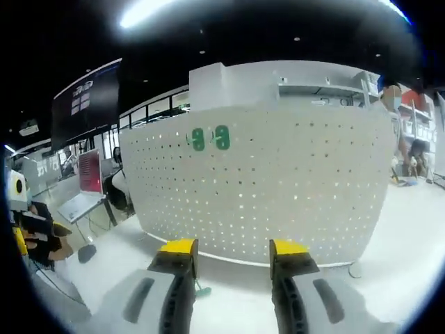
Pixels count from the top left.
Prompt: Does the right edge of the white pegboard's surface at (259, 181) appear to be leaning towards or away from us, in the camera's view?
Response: Towards.

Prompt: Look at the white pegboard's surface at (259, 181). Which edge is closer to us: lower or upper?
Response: Upper.

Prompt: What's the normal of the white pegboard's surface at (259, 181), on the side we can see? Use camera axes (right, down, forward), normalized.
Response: [-0.37, 0.24, -0.90]

